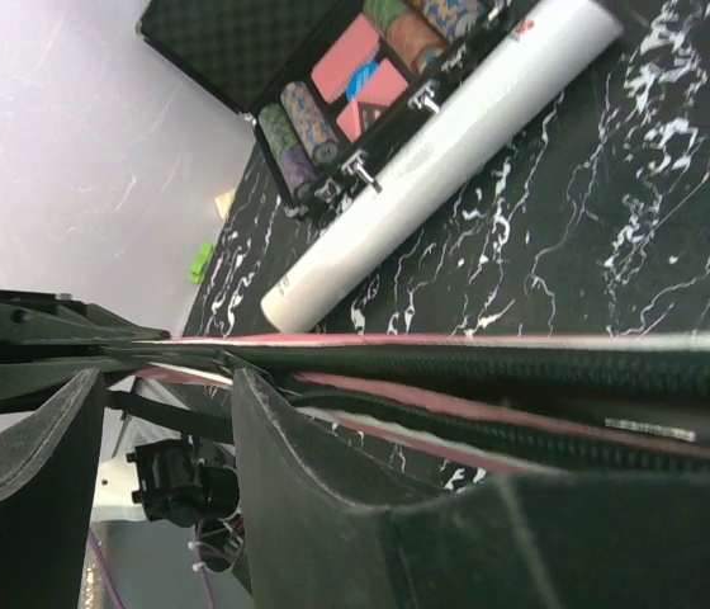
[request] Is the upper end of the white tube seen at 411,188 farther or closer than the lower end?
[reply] Closer
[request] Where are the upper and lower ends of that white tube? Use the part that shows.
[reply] 597,2 and 274,326
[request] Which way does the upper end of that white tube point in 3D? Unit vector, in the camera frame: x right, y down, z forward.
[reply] (0.68, -0.66, -0.32)
